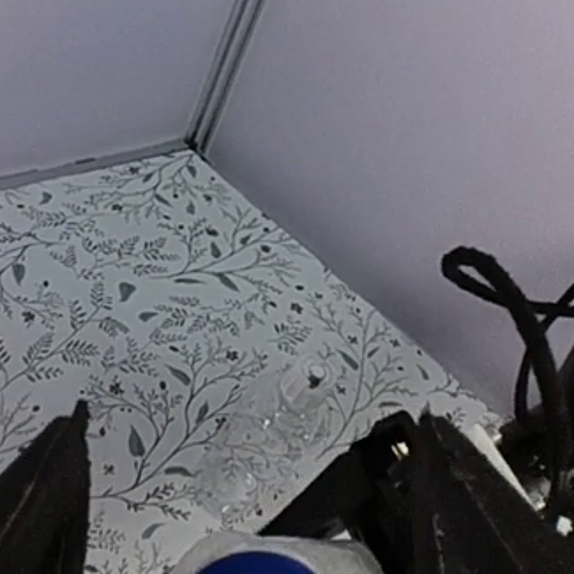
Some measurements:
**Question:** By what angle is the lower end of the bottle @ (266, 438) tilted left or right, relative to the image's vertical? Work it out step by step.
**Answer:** Ends: lower (215, 519); upper (314, 356)
Result: left by 31°

